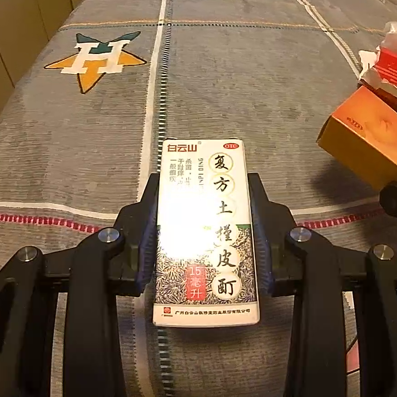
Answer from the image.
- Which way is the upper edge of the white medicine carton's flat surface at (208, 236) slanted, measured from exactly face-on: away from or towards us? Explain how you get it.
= Normal (right, down, forward): [0.01, -0.36, -0.93]
Result: Away
